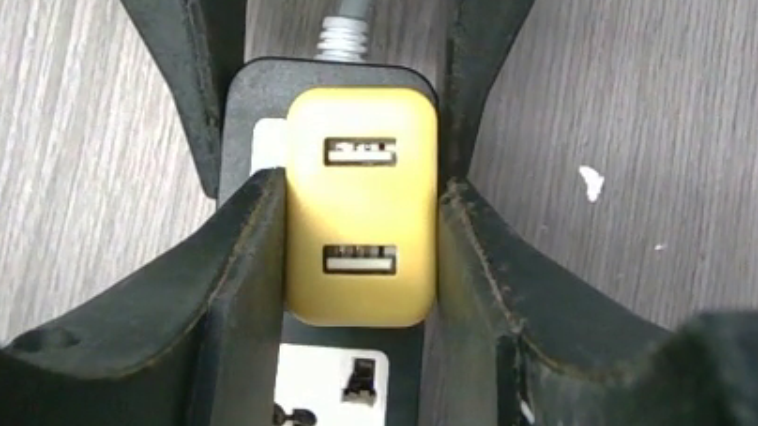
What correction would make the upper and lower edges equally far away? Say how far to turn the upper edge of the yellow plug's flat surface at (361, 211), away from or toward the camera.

turn it 3 degrees away from the camera

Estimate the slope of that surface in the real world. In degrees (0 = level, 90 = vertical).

1 degree

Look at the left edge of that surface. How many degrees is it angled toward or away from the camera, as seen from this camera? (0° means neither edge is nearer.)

3 degrees away

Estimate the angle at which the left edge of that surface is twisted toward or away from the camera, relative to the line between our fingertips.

3 degrees away

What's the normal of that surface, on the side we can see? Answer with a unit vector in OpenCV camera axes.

(-0.04, 0.05, -1.00)

